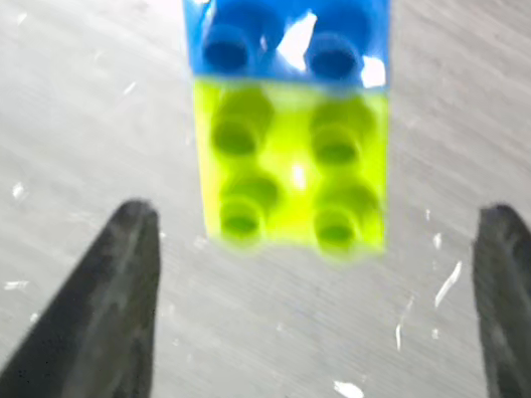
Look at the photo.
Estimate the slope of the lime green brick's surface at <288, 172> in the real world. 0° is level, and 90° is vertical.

5°

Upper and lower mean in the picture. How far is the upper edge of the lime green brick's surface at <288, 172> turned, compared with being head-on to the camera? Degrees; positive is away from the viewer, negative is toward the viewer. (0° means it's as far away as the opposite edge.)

-41

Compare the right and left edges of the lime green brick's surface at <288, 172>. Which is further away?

left

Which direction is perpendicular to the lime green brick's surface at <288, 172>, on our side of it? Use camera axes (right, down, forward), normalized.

(-0.17, 0.66, -0.73)

